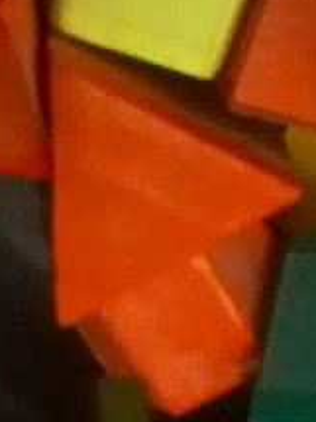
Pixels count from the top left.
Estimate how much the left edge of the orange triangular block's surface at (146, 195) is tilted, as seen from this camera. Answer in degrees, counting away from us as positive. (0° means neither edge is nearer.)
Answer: -3
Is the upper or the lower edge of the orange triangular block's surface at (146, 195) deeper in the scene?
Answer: lower
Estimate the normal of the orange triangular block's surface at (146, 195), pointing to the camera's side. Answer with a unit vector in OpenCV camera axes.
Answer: [0.06, 0.45, -0.89]
